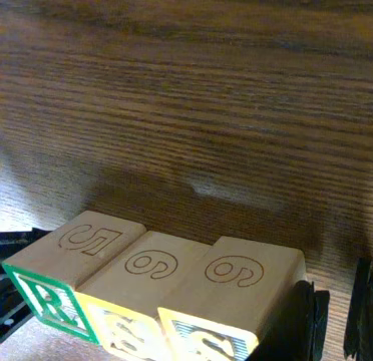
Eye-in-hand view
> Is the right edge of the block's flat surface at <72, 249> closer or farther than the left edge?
closer
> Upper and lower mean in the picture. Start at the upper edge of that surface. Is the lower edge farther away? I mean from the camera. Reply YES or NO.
NO
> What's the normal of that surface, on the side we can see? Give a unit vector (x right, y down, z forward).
[-0.23, -0.83, -0.50]
